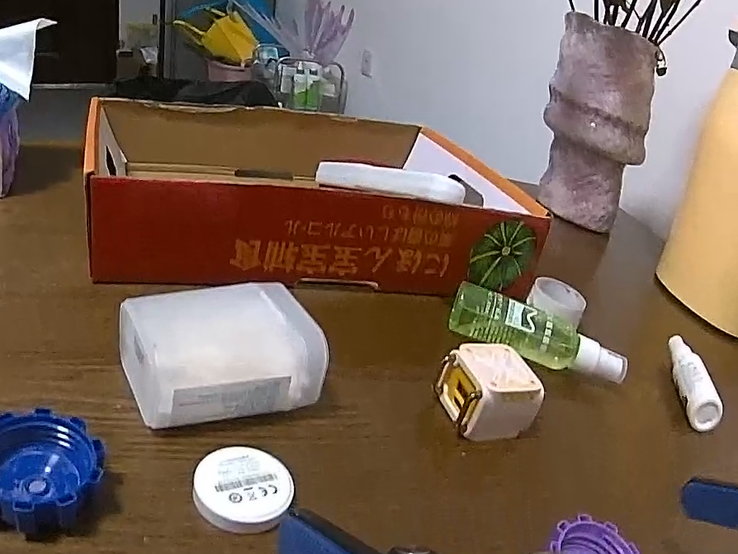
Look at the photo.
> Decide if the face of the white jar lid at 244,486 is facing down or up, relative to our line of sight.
up
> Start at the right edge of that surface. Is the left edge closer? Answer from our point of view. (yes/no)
yes
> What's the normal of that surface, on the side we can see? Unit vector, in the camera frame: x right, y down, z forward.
x=0.24, y=-0.86, z=-0.45
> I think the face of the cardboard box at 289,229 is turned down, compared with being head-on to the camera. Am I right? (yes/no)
yes
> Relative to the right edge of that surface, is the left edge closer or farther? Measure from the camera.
closer
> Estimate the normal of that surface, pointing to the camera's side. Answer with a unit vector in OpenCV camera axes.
x=0.34, y=0.52, z=-0.78
